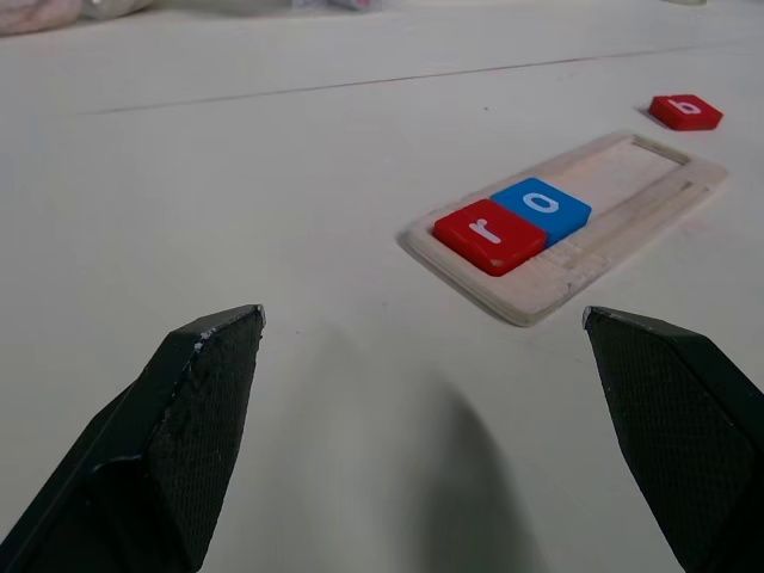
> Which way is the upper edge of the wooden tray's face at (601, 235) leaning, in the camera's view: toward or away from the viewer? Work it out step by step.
Normal (right, down, forward): [0.08, -0.73, -0.67]
Result: away
